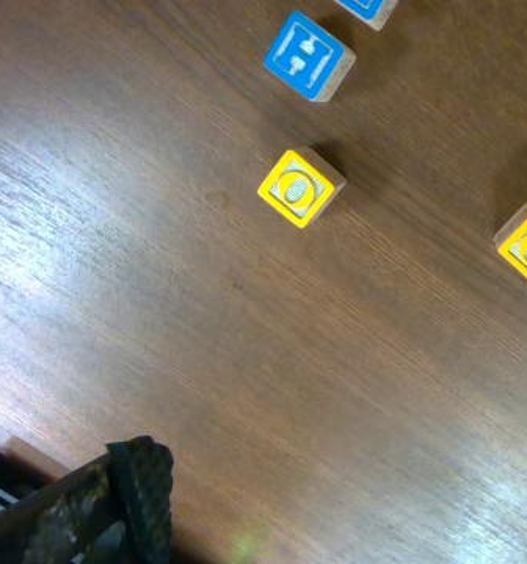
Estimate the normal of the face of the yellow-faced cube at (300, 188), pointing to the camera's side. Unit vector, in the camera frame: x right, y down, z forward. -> (-0.38, 0.30, -0.88)
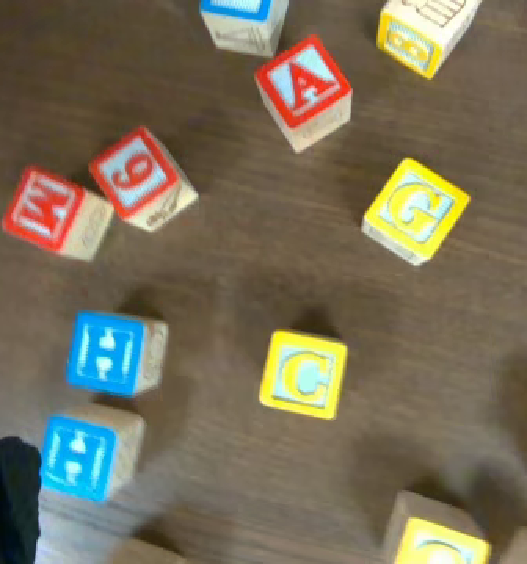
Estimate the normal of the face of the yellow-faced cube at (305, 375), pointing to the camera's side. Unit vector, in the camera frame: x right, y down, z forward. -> (-0.16, -0.05, -0.99)
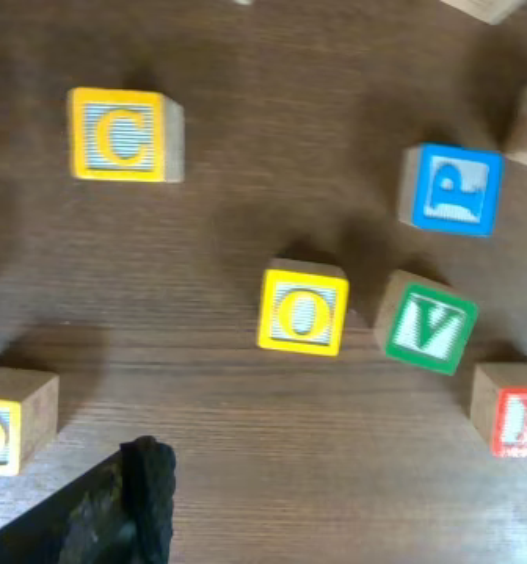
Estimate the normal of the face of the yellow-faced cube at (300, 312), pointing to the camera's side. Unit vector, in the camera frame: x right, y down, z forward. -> (-0.09, 0.18, -0.98)
